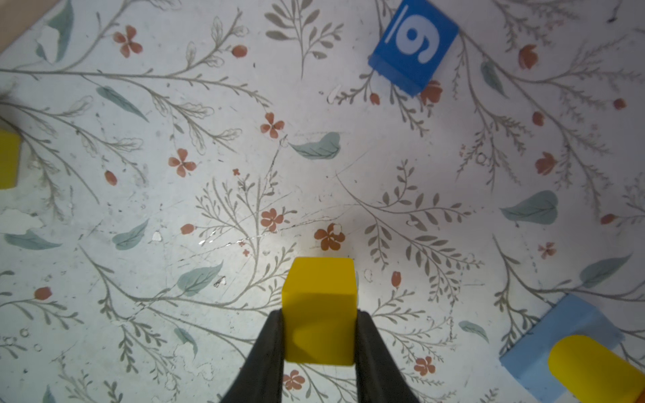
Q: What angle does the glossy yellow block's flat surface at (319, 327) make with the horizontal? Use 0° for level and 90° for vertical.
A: 4 deg
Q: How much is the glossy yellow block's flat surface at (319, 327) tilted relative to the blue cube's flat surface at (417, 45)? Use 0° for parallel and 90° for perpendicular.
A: 4 deg
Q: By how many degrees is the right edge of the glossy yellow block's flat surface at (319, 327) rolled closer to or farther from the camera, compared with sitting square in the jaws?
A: closer by 3 deg
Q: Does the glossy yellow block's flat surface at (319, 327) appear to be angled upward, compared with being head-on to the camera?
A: no
